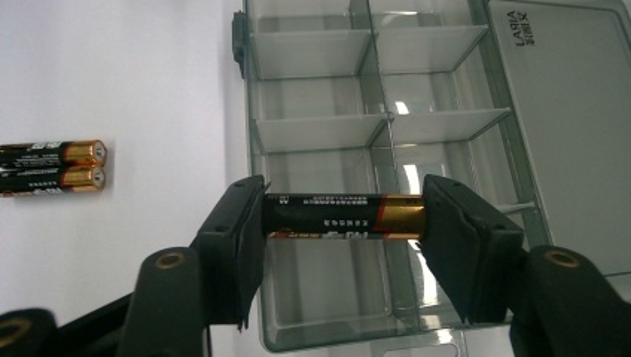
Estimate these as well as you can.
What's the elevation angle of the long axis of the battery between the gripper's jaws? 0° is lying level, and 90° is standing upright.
3°
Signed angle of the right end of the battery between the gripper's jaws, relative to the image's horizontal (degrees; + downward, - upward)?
1
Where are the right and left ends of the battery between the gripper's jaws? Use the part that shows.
[424, 216] and [262, 215]
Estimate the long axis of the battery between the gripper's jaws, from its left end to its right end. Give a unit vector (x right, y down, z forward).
(1.00, 0.01, 0.01)
